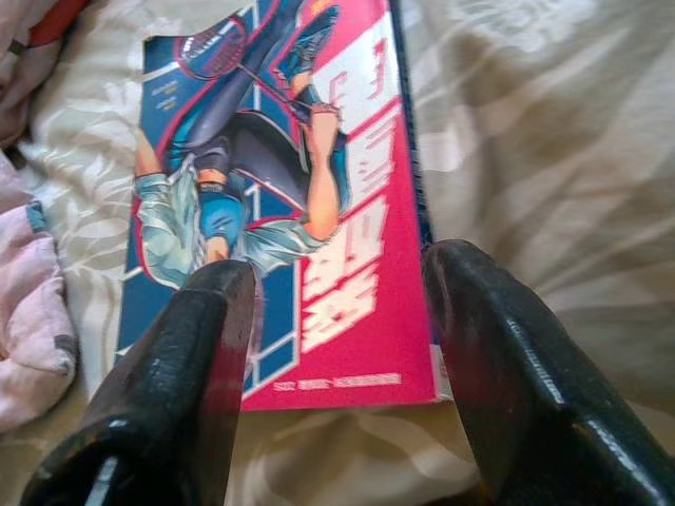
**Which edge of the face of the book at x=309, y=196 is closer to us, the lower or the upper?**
Lower

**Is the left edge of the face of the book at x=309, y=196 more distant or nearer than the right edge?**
More distant

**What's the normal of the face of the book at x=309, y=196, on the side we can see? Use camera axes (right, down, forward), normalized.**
x=-0.45, y=-0.24, z=-0.86

